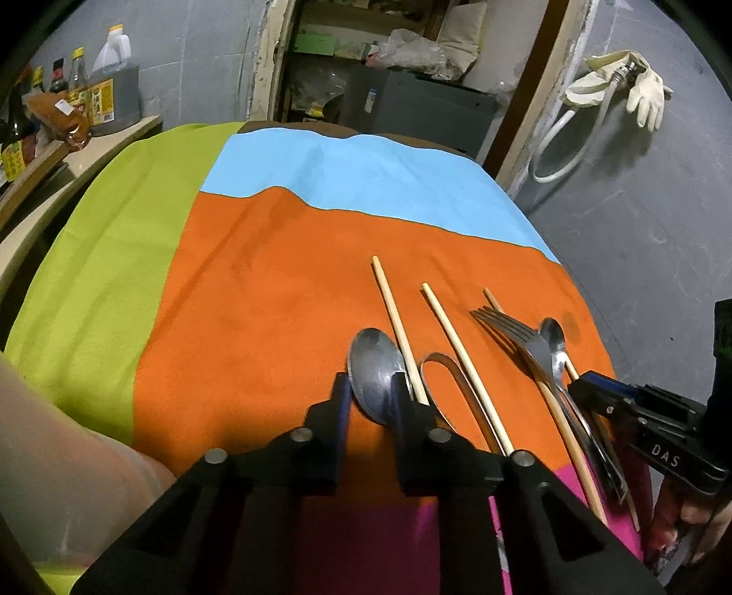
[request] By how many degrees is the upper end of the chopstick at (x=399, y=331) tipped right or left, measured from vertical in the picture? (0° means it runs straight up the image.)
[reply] 19 degrees left
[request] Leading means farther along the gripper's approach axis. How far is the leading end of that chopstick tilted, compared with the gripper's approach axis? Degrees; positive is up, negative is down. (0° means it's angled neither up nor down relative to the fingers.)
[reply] 40
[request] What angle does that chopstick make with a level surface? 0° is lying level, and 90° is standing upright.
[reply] 3 degrees
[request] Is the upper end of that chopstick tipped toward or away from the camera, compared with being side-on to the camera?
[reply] Away from the camera
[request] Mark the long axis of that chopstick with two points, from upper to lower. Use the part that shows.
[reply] (x=373, y=256) and (x=424, y=406)
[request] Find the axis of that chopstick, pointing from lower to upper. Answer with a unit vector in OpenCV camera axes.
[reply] [-0.23, -0.78, 0.58]
